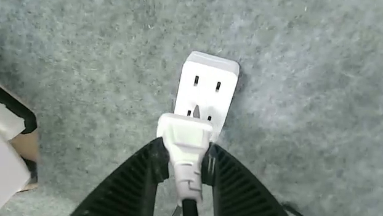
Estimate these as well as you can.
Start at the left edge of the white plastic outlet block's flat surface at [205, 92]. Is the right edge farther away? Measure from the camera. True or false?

false

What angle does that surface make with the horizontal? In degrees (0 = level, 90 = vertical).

3°

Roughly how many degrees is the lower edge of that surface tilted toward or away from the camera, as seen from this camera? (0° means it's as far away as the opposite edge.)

25° away

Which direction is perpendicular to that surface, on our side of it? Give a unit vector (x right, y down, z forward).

[-0.24, 0.46, -0.85]

